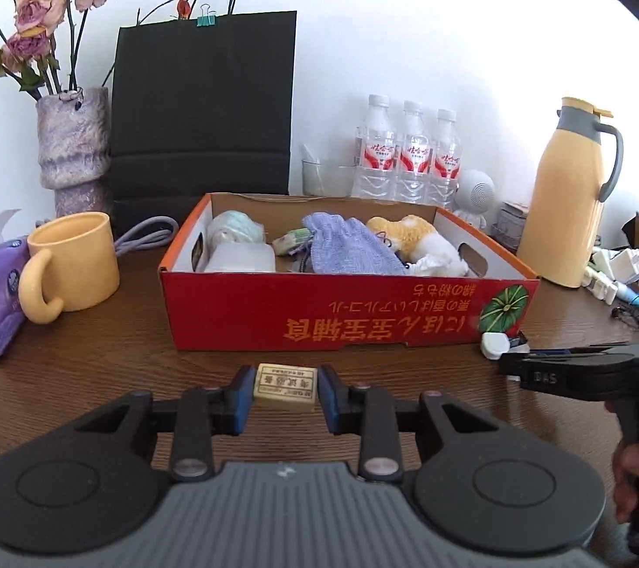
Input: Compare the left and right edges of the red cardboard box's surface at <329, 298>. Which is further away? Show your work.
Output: Normal (right, down, forward): (0.16, 0.53, -0.83)
Result: the right edge
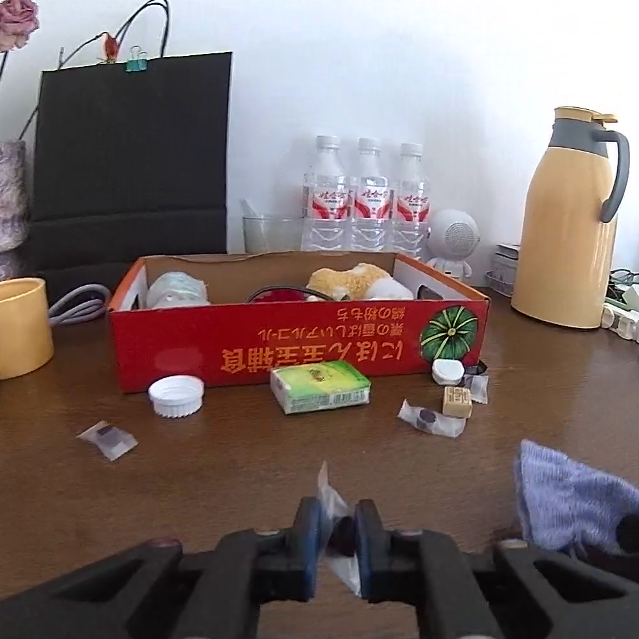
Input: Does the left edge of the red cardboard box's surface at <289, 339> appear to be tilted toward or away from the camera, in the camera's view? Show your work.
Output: Normal (right, down, forward): (0.23, 0.36, -0.90)
Result: toward the camera
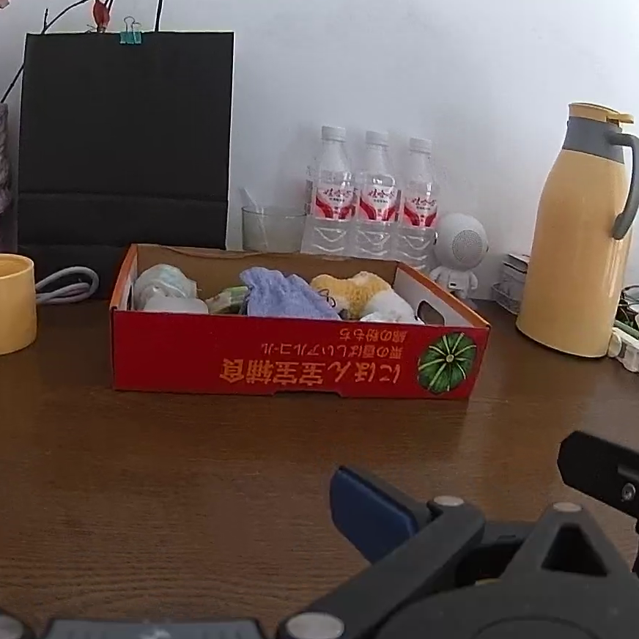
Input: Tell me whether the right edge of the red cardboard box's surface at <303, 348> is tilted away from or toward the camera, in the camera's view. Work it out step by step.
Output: Normal (right, down, forward): (0.23, 0.40, -0.89)
Result: away from the camera
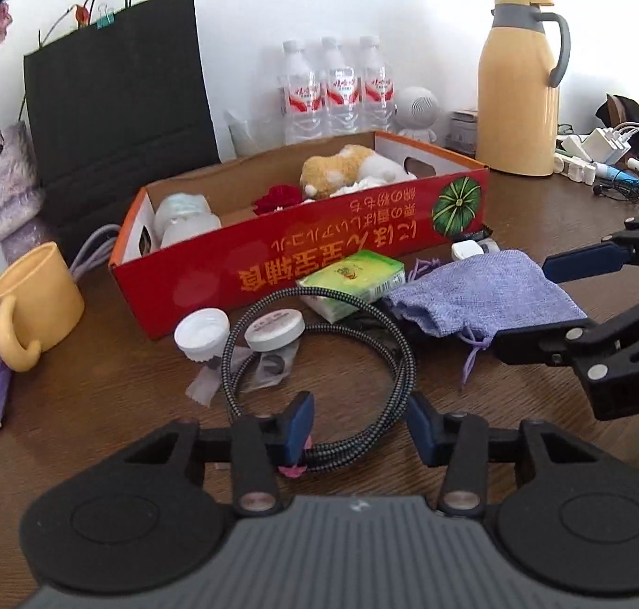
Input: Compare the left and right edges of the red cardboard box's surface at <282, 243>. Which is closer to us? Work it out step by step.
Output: Normal (right, down, forward): (0.37, 0.57, -0.74)
Result: the left edge
